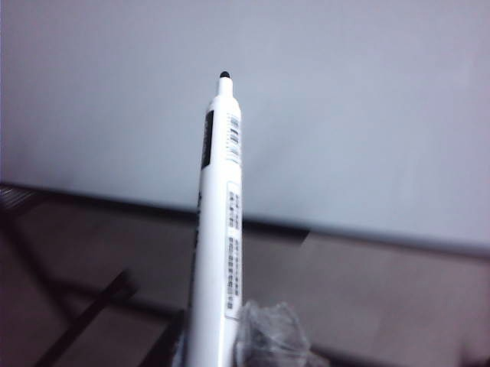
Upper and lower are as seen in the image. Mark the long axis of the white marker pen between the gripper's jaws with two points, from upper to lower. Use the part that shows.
(224, 72) and (215, 366)
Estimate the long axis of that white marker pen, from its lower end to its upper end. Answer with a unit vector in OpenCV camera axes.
[-0.01, -0.88, 0.48]
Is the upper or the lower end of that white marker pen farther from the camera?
The upper end
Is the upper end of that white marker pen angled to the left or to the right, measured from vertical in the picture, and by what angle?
2° to the right
